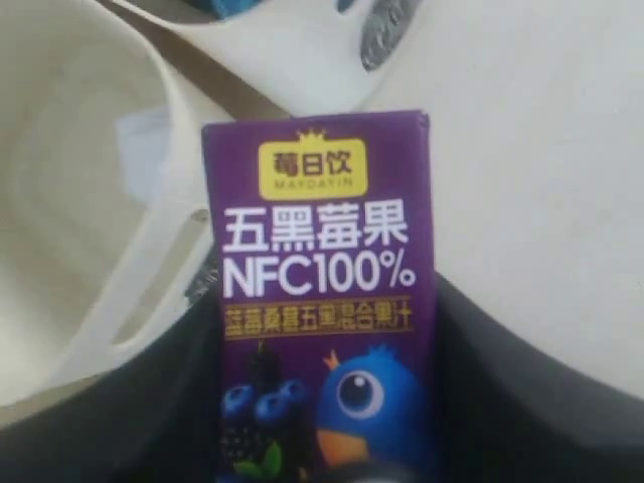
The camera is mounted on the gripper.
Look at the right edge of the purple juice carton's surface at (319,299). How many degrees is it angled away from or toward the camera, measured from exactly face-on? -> toward by 1 degree
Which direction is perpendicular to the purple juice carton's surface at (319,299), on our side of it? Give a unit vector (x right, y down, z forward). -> (-0.01, -0.03, -1.00)
